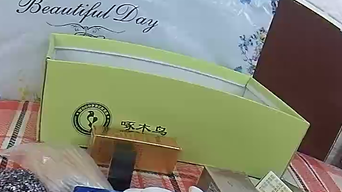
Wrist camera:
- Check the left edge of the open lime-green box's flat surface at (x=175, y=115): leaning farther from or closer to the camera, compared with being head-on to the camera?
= Closer to the camera.
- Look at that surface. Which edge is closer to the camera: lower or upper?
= The upper edge.
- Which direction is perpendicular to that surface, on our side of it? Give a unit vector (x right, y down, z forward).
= [0.23, 0.37, -0.90]
